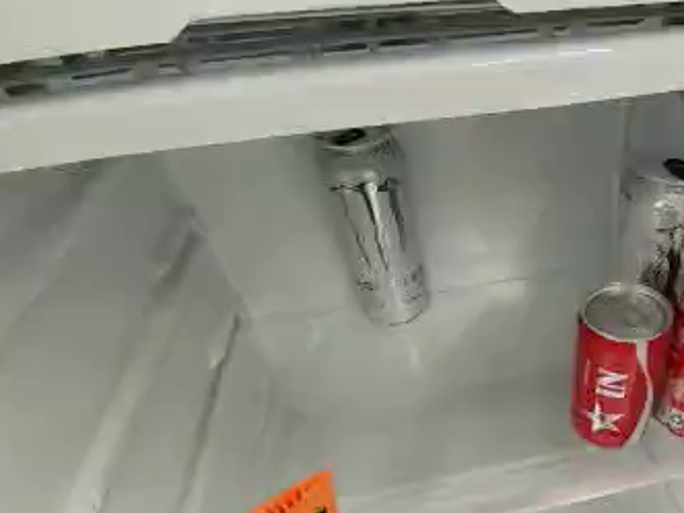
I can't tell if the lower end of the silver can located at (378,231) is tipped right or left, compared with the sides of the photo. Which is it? right
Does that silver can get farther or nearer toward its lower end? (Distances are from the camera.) farther
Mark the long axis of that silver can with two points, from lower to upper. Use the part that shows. (401,323) and (353,128)
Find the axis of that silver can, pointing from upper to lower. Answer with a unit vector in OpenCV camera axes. [0.22, 0.83, 0.51]
